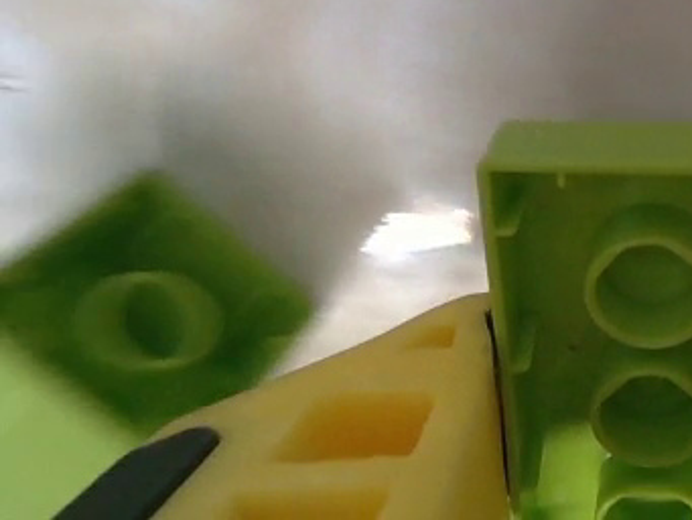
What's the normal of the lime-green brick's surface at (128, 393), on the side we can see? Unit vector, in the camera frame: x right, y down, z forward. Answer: [0.60, -0.45, -0.66]
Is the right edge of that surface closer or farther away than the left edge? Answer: Farther away
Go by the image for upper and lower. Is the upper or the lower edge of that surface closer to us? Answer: Lower
